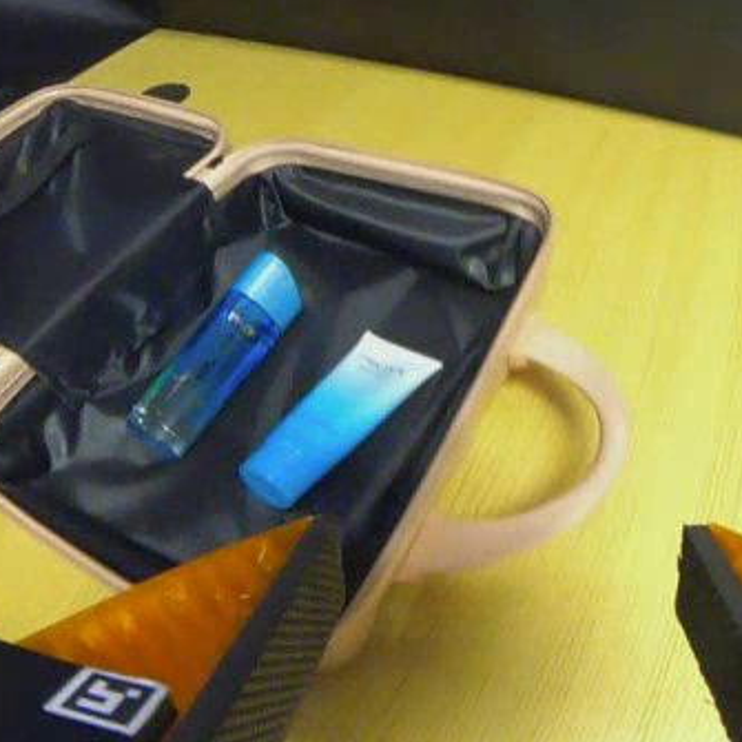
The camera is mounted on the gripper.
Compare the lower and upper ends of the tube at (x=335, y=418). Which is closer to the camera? lower
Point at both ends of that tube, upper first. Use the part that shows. (x=412, y=340) and (x=258, y=495)
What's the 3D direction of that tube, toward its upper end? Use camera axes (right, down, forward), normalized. (0.59, -0.66, 0.47)
